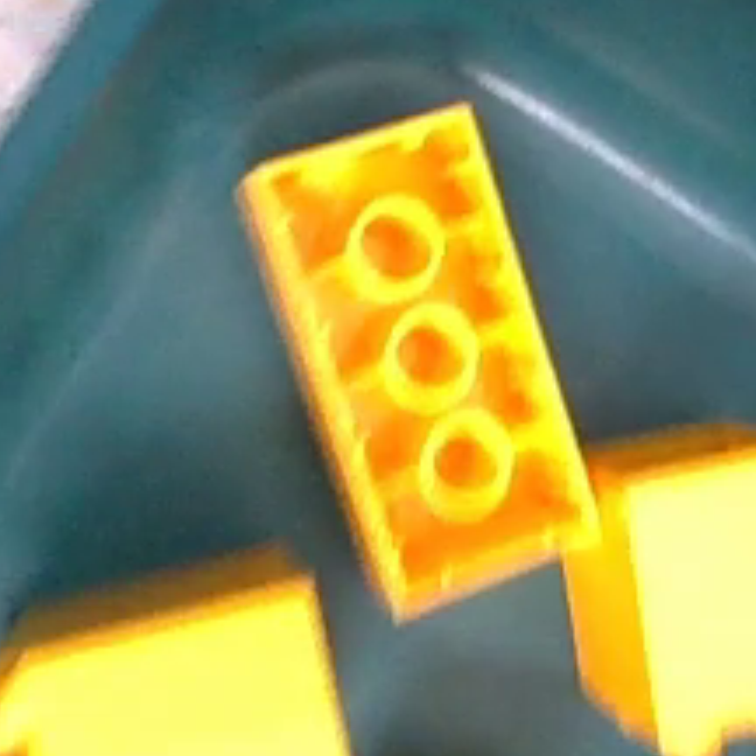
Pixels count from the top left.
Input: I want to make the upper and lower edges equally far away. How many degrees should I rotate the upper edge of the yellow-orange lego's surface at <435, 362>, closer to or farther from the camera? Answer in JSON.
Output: {"turn": "farther", "degrees": 2}
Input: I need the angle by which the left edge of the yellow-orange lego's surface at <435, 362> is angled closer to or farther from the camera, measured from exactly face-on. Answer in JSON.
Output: {"direction": "closer", "degrees": 8}
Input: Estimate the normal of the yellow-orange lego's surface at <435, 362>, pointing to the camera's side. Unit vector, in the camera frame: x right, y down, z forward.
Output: x=0.09, y=0.05, z=-0.99
